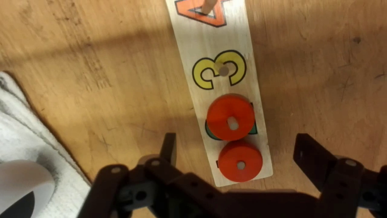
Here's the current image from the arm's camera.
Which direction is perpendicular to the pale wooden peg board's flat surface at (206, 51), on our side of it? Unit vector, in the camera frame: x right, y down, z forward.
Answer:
x=-0.01, y=0.31, z=-0.95
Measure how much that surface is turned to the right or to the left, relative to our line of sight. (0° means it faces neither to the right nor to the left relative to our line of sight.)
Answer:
To the right by 3°.
